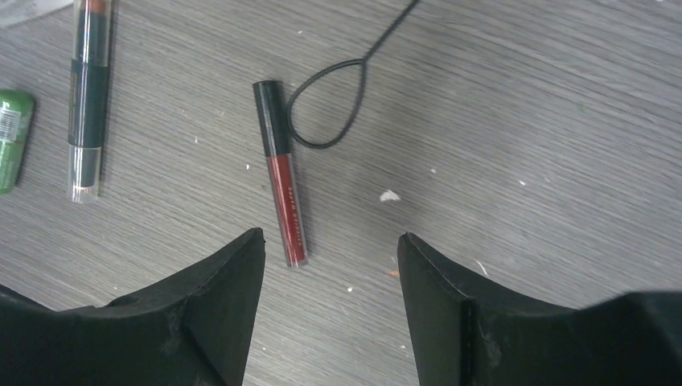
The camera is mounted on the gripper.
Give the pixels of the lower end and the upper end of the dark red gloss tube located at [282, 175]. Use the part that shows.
[297, 267] and [267, 80]
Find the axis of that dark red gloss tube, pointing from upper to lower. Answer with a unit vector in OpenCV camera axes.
[0.12, 0.97, 0.23]
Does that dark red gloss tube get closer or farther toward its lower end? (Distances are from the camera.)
farther
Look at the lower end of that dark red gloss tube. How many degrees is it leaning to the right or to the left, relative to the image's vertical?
to the right by 9°
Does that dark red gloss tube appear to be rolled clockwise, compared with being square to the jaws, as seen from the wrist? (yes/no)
no
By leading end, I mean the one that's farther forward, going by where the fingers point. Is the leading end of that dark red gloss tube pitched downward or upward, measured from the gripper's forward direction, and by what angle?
upward by 54°
